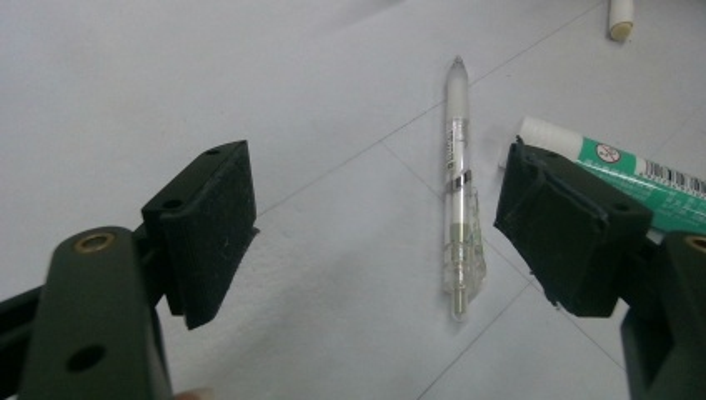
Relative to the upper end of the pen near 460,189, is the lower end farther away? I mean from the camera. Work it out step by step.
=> Ends: lower 465,321; upper 453,57
Axis, upper to lower (right, down, forward): [-0.11, 0.85, -0.51]
Result: no
